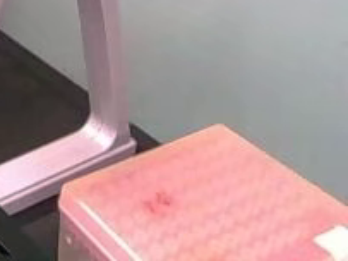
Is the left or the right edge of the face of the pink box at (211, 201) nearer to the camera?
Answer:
the left edge
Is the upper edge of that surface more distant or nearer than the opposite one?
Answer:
more distant
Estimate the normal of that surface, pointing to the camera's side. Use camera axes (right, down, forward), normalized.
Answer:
(0.17, -0.78, -0.60)
